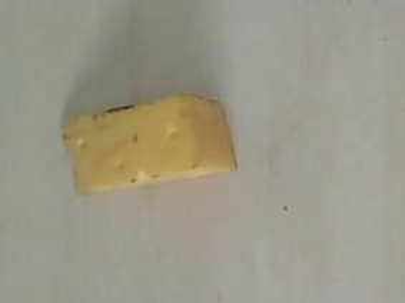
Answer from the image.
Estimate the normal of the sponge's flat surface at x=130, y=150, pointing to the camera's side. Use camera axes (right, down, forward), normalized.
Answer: (-0.65, 0.03, -0.76)
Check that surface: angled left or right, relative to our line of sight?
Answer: left
